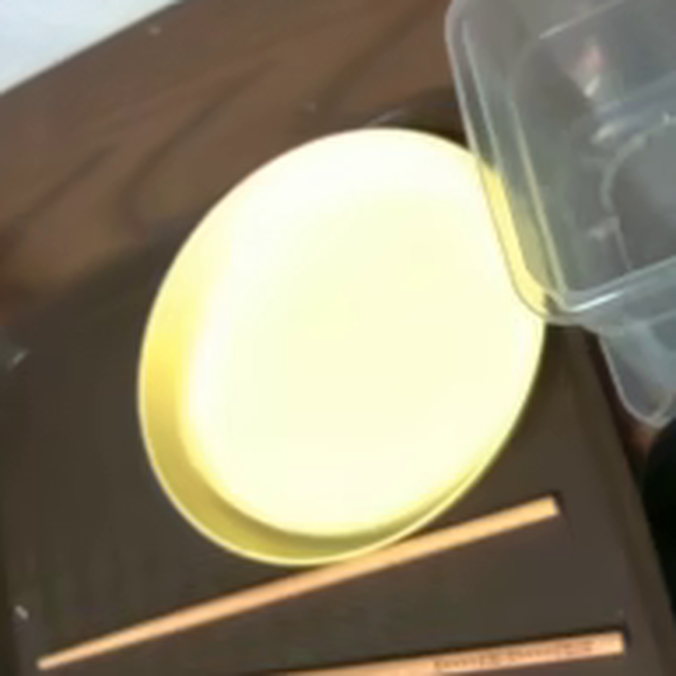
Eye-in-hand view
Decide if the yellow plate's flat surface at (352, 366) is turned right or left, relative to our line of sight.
Left.
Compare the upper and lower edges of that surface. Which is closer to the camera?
Lower.
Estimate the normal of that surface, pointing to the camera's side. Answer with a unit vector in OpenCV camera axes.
[-0.51, -0.35, -0.78]
